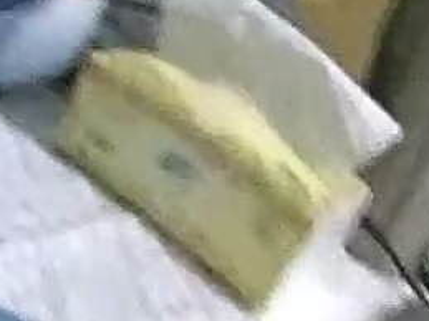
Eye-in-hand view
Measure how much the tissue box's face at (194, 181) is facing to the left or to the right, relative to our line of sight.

to the left by 24°

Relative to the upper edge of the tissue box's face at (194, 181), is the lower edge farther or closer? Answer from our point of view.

farther

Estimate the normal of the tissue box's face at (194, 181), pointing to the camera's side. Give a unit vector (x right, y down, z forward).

[-0.39, 0.11, -0.92]

